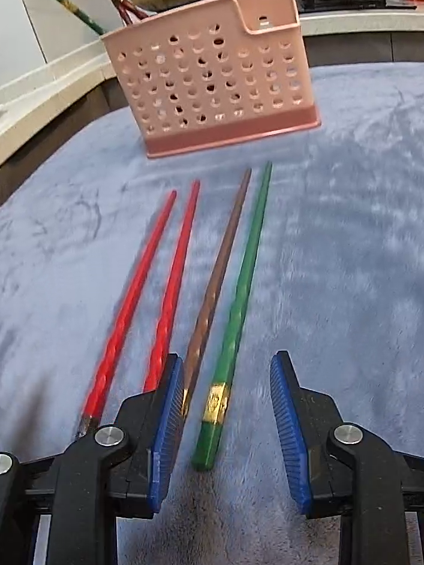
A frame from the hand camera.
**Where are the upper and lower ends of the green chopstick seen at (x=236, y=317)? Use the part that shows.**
(x=269, y=163) and (x=201, y=470)

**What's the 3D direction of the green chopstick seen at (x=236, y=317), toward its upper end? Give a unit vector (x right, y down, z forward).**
(0.21, -0.71, 0.67)

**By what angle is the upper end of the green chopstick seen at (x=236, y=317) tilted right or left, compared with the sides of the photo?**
12 degrees right.

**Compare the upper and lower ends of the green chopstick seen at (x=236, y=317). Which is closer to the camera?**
Lower.

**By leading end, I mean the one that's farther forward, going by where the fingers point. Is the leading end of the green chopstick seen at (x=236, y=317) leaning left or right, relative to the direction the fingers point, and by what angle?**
12 degrees right.

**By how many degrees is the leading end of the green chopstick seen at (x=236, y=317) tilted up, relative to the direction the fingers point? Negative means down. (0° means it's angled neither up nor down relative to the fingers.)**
31

